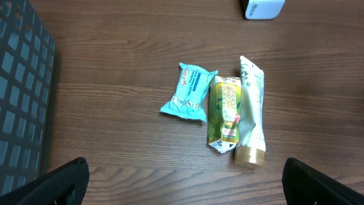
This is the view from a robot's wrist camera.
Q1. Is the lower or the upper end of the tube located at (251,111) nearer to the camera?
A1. lower

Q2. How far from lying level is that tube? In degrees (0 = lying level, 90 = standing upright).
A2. 1°

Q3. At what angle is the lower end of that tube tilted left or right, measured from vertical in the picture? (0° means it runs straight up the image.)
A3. left by 2°

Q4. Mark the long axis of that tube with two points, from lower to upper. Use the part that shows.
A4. (249,168) and (252,55)

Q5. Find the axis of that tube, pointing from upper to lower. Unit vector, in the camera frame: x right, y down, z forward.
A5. x=-0.17, y=0.90, z=-0.39

